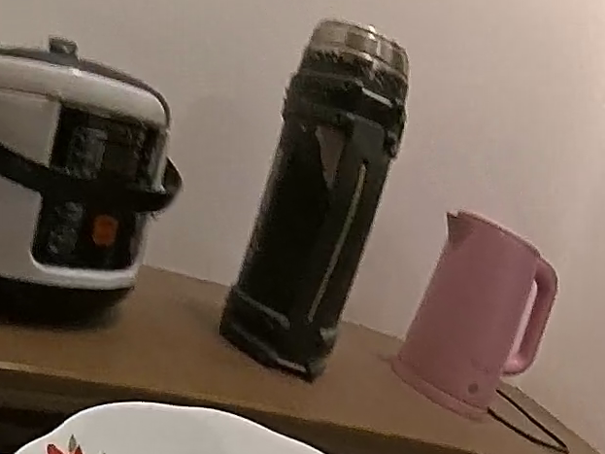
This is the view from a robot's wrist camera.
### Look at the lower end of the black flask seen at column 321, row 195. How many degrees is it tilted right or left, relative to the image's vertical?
left by 14°

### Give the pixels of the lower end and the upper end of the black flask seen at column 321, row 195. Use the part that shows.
column 270, row 366 and column 357, row 23

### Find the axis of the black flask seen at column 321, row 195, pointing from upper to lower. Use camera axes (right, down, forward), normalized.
[-0.29, 0.96, 0.02]

